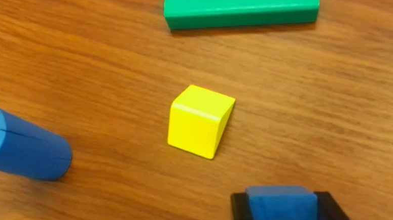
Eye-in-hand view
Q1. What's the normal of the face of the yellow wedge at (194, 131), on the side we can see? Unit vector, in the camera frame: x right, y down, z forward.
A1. [-0.39, 0.42, -0.82]

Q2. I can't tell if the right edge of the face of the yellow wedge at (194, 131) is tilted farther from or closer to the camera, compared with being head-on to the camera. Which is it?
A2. Closer

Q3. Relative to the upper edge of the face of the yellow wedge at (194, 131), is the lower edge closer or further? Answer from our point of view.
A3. Further

